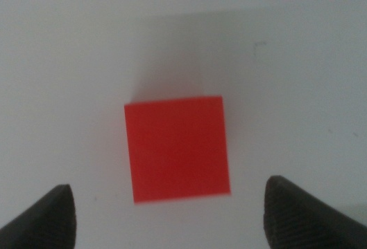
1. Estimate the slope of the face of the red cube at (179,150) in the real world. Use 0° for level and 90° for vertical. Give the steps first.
Normal (right, down, forward): x=0.10, y=0.06, z=-0.99
Up: x=0.11, y=0.04, z=-0.99
Result: 1°
